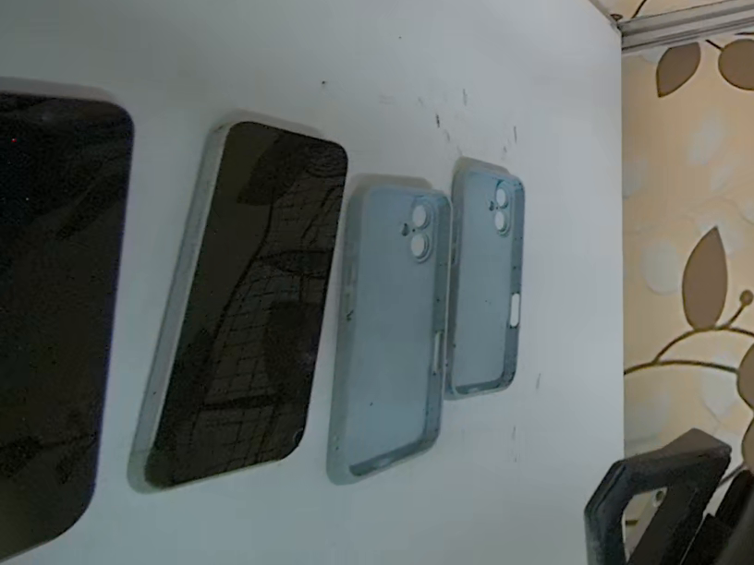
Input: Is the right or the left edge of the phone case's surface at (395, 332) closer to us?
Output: the left edge
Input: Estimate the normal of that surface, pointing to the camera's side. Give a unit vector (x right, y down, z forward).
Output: x=0.79, y=-0.09, z=-0.61
